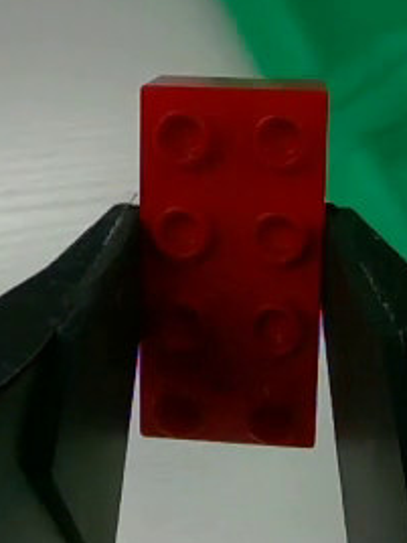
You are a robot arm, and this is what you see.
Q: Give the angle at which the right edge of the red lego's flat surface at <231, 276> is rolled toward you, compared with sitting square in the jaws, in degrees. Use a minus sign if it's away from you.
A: 5
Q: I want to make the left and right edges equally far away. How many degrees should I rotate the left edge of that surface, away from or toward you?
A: Turn it toward me by 6 deg.
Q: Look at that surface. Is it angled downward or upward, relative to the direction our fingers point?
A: Up.
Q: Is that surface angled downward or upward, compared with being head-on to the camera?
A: Down.
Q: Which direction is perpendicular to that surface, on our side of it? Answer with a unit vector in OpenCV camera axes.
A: x=-0.14, y=0.27, z=-0.95
